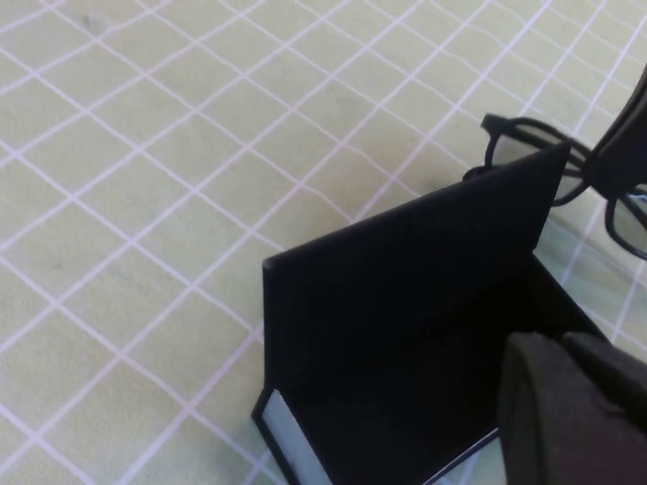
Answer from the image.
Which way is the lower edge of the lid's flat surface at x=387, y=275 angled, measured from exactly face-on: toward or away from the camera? Away.
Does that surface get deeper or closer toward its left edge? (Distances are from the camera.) Closer.
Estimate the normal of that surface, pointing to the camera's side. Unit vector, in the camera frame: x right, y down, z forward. x=0.57, y=0.54, z=-0.61
